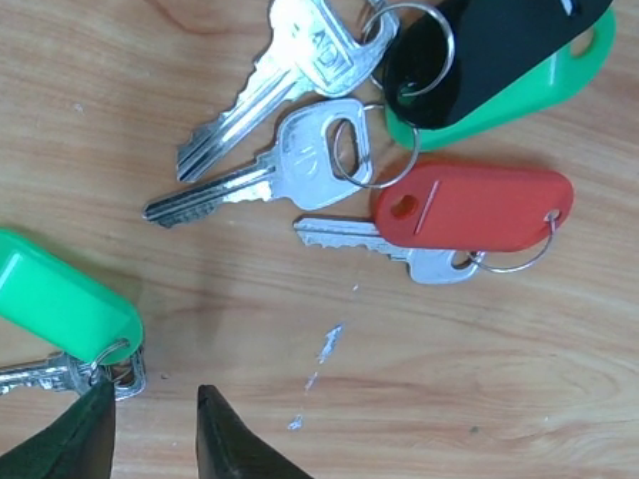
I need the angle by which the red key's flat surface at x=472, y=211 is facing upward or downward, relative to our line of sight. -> 31° down
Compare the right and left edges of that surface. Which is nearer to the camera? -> left
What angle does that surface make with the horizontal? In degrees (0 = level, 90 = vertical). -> 2°
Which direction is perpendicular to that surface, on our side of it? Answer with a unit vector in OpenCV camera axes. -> (0.27, 0.48, -0.83)
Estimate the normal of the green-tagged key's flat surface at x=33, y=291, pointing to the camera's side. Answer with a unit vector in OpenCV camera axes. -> (0.27, 0.32, -0.91)
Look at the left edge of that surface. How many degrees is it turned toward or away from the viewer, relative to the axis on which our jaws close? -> 2° toward
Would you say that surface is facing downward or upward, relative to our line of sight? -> down
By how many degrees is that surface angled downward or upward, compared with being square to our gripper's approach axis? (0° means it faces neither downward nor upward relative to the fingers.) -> 23° up
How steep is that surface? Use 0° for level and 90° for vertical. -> 10°
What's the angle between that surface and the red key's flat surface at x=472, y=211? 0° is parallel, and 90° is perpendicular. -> 10°
